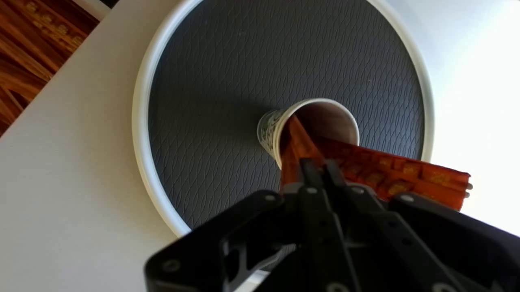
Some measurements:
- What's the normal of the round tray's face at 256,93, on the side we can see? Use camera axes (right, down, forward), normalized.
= (0.28, 0.00, -0.96)
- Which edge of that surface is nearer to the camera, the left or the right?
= The left edge.
